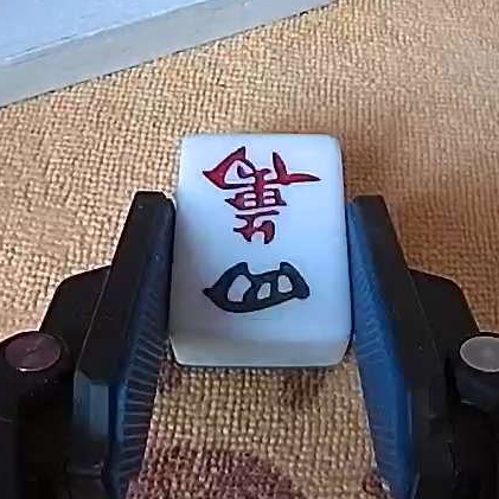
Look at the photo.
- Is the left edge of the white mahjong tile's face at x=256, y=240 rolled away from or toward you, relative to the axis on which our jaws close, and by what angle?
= 0 degrees.
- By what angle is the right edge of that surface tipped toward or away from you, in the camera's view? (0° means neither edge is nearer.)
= Away by 2 degrees.
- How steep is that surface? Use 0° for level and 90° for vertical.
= 3 degrees.
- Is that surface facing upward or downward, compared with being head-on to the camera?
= Up.
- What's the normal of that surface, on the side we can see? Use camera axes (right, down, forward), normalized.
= x=0.02, y=-0.42, z=-0.91
